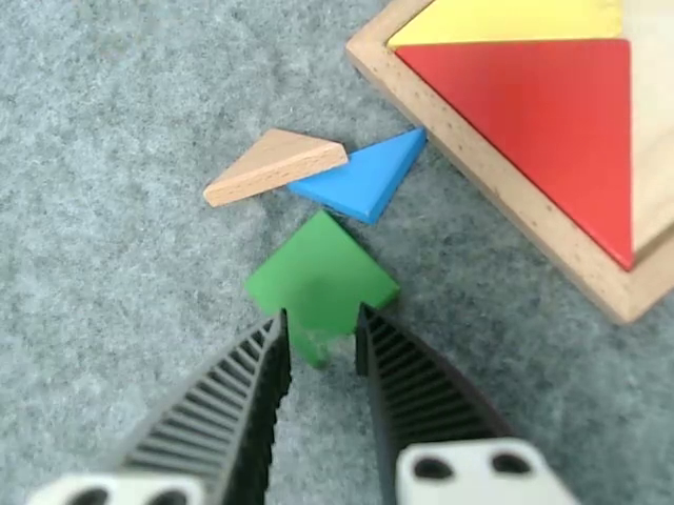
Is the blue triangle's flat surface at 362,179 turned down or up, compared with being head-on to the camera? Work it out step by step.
Normal (right, down, forward): (-0.26, -0.22, -0.94)
Result: Up
